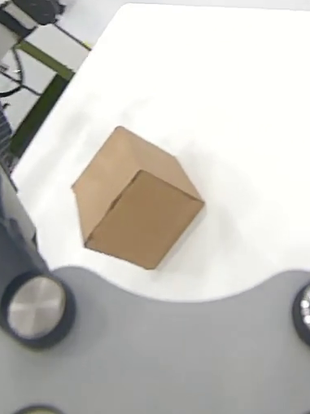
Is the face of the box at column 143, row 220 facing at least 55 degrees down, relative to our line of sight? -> No.
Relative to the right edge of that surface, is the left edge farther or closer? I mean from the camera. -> Closer.
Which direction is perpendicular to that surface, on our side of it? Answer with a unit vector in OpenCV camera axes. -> [0.25, 0.59, -0.76]
